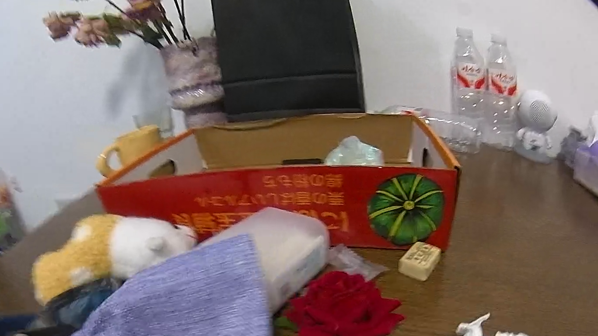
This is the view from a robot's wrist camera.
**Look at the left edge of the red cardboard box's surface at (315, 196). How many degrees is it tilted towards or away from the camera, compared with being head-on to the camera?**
10° away

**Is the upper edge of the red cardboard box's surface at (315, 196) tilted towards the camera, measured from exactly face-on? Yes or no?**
Yes

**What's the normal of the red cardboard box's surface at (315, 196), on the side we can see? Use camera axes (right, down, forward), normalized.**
(-0.19, 0.35, -0.92)

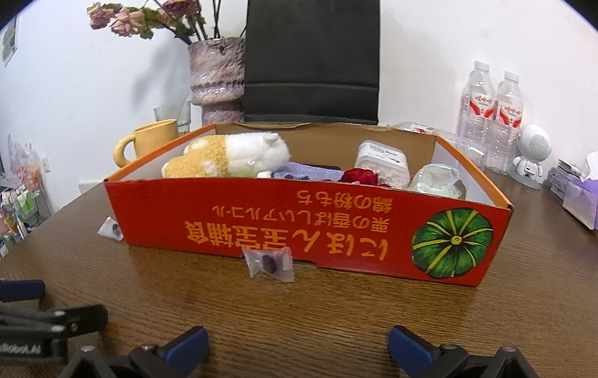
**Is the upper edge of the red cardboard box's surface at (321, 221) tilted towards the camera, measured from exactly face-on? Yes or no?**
Yes

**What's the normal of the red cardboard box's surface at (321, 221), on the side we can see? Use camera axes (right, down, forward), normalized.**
(-0.21, 0.43, -0.88)

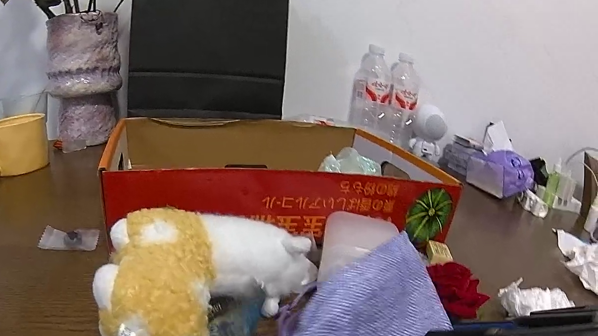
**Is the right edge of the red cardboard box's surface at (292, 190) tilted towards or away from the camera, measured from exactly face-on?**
Away

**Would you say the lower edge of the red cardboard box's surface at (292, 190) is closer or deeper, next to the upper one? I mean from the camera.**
Deeper

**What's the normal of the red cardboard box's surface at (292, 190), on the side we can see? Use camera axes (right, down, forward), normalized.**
(0.34, 0.31, -0.89)

